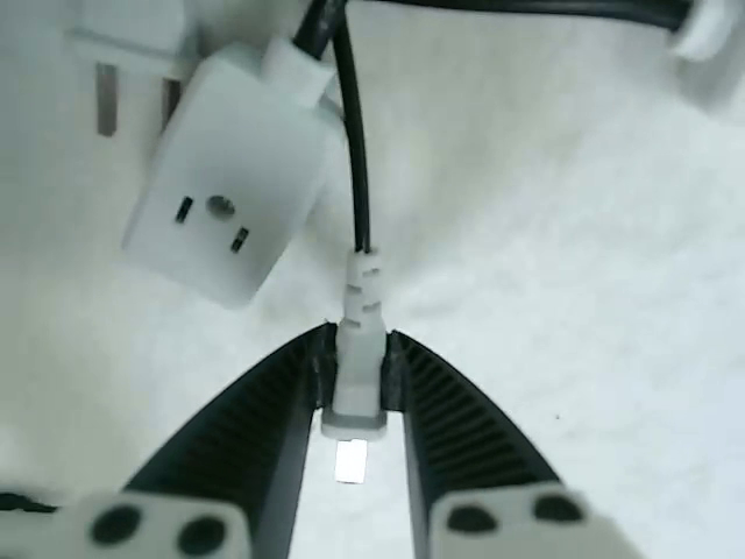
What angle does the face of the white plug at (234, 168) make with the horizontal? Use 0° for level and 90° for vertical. 1 degree
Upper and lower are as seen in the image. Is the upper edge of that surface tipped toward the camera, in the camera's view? yes
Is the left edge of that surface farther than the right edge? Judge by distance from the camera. yes
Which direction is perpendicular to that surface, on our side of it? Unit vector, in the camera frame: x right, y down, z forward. [-0.09, 0.49, -0.87]
